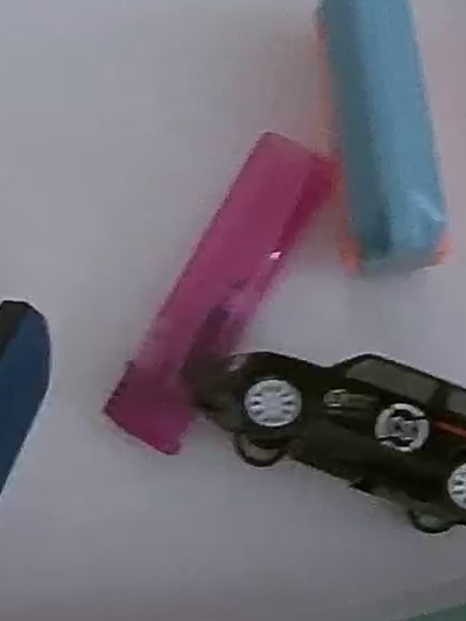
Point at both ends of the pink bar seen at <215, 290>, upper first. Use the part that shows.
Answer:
<304, 147> and <125, 431>
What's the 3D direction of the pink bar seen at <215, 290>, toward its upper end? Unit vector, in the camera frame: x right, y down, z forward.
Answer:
[0.53, -0.85, 0.02]
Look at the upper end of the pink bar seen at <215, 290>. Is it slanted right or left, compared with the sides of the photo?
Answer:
right
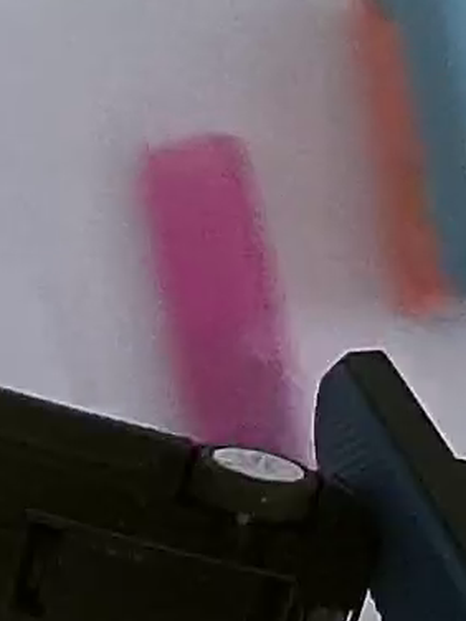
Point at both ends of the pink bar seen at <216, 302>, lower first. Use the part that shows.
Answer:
<247, 465> and <182, 138>
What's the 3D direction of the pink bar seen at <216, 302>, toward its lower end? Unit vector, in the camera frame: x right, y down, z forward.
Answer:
[0.20, 0.96, -0.17]
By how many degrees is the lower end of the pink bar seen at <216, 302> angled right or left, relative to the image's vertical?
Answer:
11 degrees right
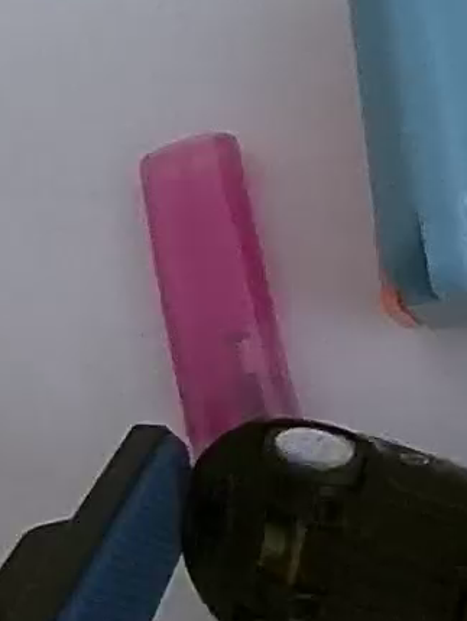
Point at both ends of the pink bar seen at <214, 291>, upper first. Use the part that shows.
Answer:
<188, 136> and <246, 445>
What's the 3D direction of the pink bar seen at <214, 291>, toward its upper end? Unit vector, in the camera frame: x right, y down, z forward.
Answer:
[-0.19, -0.96, 0.22]
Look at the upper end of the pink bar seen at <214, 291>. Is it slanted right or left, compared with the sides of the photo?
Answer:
left
